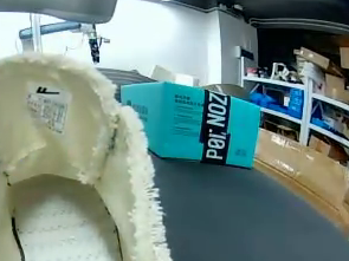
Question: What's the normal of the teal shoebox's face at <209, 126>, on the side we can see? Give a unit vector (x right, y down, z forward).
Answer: x=0.39, y=0.17, z=-0.90

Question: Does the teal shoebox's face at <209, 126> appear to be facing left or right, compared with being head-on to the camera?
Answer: Right.

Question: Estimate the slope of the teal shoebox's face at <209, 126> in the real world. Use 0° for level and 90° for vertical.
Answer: 89°.

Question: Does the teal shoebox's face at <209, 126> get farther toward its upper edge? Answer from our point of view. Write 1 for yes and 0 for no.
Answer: 0

